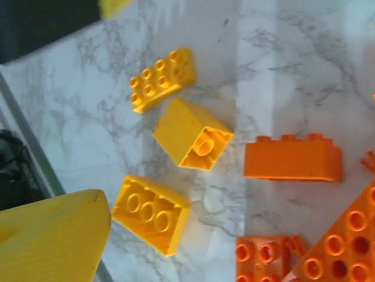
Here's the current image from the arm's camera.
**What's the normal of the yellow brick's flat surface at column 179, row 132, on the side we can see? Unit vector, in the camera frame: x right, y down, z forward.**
x=-0.67, y=-0.16, z=-0.73

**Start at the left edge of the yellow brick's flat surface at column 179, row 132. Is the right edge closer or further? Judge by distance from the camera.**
Closer

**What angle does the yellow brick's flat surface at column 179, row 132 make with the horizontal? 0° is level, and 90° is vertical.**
1 deg

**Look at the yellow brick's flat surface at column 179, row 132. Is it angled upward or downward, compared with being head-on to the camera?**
Up

